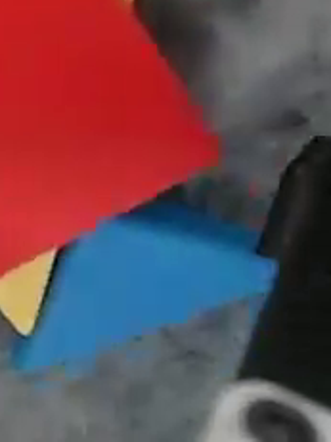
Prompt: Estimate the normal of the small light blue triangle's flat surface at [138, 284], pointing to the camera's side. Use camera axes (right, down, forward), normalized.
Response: (0.21, 0.60, -0.77)

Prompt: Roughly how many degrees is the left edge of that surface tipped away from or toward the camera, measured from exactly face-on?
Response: Toward the camera by 14°.

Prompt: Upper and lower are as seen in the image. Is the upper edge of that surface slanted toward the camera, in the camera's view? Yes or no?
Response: Yes.

